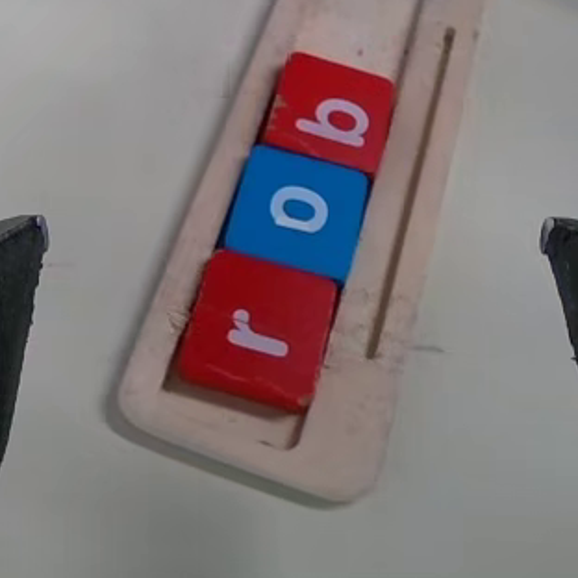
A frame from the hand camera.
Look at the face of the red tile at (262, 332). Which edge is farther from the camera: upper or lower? The upper edge.
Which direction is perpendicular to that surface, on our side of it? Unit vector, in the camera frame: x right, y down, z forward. x=0.18, y=-0.34, z=-0.92
